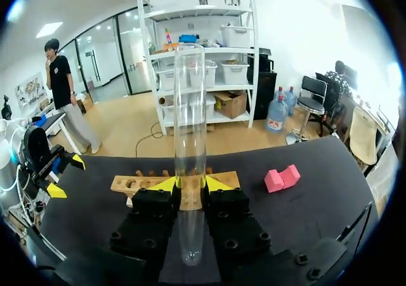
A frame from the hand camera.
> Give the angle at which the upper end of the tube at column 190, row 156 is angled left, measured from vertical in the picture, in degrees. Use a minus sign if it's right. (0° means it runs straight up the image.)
1
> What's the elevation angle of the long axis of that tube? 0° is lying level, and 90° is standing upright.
50°
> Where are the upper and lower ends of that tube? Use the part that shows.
column 189, row 44 and column 193, row 265
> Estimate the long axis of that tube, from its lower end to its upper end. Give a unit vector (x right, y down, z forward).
[-0.02, -1.00, -0.03]
